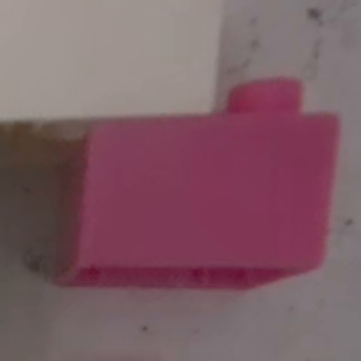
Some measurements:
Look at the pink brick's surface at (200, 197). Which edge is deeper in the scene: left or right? the right edge
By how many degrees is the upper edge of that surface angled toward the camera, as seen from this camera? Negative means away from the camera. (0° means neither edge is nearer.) -5
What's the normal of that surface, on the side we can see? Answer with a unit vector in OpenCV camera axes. [0.18, -0.10, -0.98]
